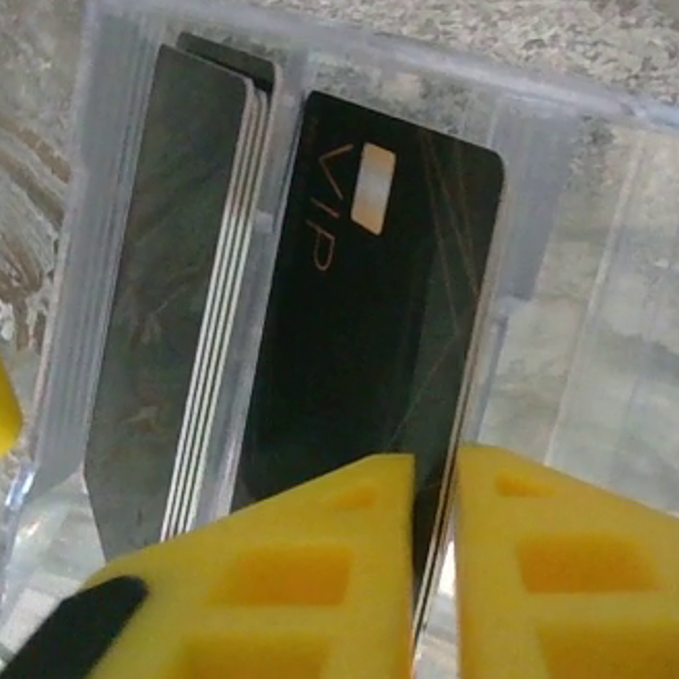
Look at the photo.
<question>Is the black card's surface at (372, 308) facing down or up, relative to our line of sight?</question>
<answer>Down</answer>
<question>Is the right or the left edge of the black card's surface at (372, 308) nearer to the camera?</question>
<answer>Right</answer>
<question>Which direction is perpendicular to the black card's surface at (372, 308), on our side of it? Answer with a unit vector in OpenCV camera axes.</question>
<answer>(-0.66, 0.16, -0.73)</answer>
